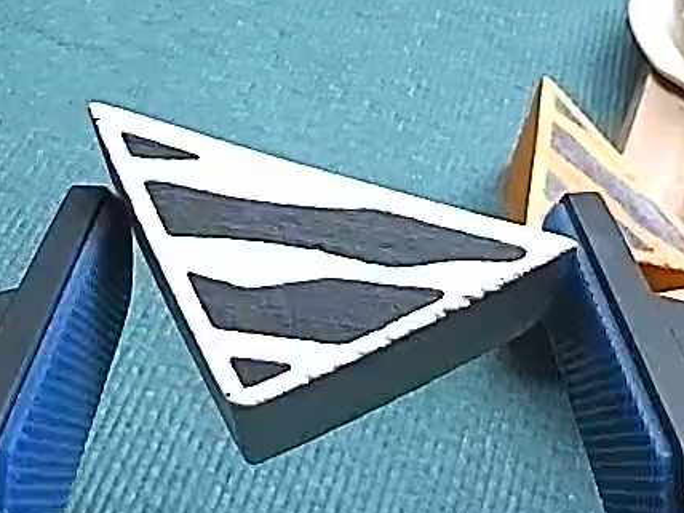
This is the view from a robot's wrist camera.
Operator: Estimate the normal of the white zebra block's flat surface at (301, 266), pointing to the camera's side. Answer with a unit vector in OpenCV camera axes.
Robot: x=0.07, y=-0.45, z=-0.89
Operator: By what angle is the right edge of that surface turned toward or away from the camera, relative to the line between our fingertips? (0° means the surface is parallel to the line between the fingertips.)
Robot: 3° away from the camera
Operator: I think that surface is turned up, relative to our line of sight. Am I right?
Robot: Yes
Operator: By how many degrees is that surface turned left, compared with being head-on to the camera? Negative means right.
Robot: -2
